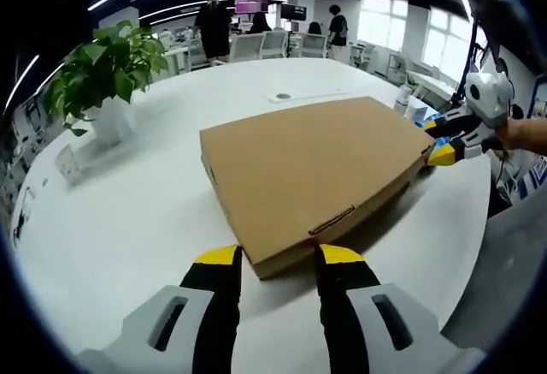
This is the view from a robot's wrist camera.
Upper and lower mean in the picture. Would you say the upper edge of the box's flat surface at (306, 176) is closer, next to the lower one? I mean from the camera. no
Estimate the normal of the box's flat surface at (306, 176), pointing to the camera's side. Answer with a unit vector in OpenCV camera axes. (0.01, -0.62, -0.78)
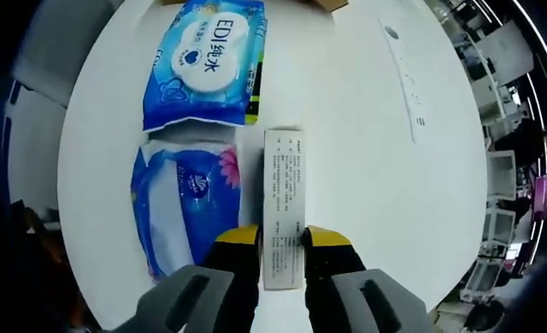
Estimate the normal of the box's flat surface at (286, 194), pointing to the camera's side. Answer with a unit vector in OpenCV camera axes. (0.00, -0.11, -0.99)
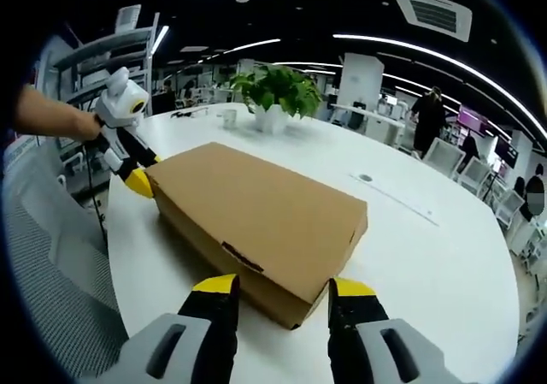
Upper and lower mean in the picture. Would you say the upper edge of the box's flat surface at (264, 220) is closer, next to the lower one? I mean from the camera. no
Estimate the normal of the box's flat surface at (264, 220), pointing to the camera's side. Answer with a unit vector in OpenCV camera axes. (0.05, -0.83, -0.55)
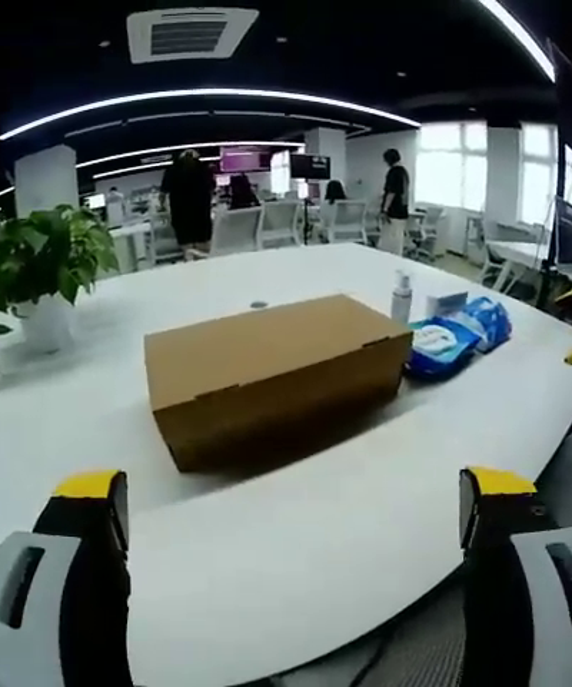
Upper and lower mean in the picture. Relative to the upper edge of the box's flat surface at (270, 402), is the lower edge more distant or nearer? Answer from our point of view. more distant
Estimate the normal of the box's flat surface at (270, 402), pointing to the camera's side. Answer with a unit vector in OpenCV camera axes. (0.43, 0.46, -0.77)
